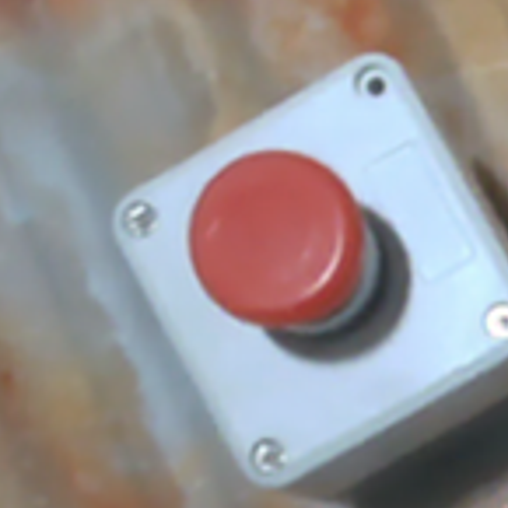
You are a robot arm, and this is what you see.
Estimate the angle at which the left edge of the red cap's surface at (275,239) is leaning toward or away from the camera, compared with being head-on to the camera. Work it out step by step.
Normal (right, down, forward): [-0.34, -0.22, -0.91]
Result: 20 degrees away
